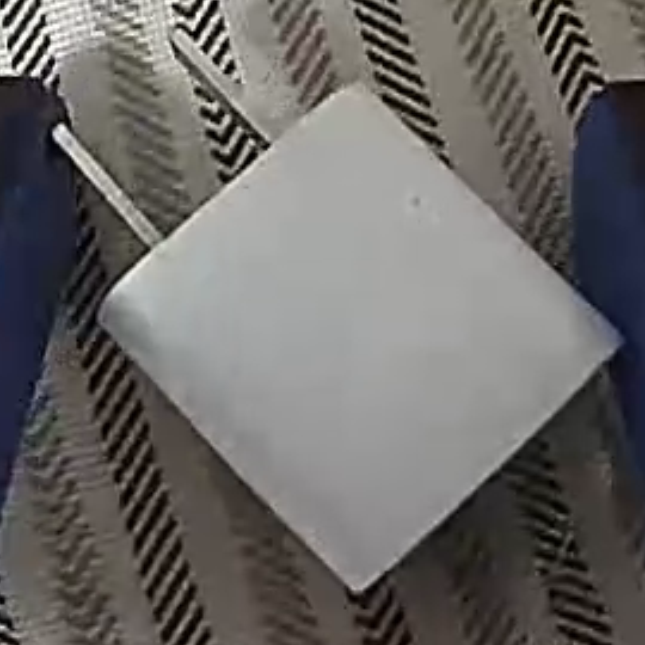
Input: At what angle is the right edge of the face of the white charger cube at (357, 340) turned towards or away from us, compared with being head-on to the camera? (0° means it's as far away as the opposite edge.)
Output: 3 degrees away
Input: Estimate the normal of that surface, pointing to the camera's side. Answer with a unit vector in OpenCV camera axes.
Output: [0.04, -0.10, -0.99]
